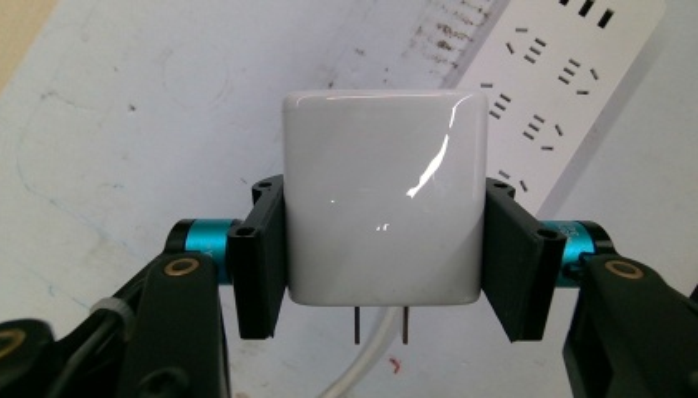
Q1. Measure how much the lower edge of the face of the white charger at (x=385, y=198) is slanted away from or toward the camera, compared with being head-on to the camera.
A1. Away by 7°.

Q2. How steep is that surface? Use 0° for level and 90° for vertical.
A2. 9°.

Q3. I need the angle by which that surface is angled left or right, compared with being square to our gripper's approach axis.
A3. Left by 1°.

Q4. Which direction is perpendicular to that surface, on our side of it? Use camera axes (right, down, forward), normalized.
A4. (0.00, 0.12, -0.99)

